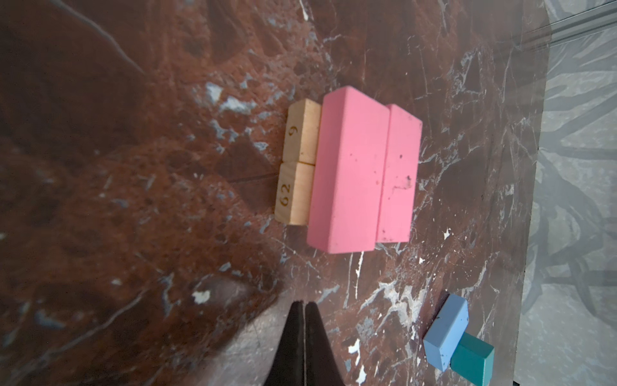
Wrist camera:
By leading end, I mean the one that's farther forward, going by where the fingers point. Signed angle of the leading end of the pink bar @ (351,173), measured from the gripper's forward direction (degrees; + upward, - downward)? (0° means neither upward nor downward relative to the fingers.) 64
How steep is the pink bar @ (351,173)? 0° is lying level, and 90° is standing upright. 1 deg
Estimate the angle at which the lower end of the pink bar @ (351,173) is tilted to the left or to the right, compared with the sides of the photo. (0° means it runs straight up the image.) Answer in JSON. {"direction": "left", "degrees": 4}
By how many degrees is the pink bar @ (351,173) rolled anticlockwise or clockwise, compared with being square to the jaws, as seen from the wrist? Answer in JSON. {"direction": "clockwise", "degrees": 4}
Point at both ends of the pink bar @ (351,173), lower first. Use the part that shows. (345,255) and (356,86)
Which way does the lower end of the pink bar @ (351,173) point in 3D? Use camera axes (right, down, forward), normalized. x=-0.07, y=1.00, z=0.02
